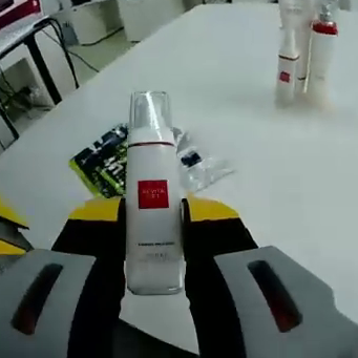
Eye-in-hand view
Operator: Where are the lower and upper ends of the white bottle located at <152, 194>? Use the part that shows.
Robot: <157, 294> and <148, 92>
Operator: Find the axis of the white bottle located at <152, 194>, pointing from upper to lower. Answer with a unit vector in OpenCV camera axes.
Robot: x=0.09, y=0.95, z=-0.31
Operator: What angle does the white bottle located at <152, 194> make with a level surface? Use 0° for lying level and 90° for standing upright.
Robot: 18°.
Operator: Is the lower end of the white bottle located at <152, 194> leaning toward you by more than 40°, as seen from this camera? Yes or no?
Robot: No.
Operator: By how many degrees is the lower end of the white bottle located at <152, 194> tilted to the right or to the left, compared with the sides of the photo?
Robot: To the right by 2°.
